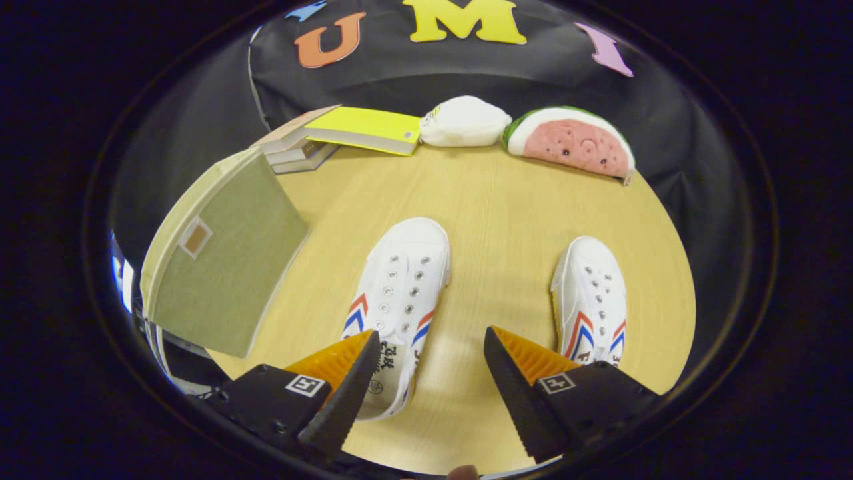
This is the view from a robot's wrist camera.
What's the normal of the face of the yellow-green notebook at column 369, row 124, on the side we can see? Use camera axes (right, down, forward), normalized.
[0.22, -0.45, -0.86]
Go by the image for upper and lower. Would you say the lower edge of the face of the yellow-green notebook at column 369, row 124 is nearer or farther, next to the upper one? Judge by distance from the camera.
Nearer.
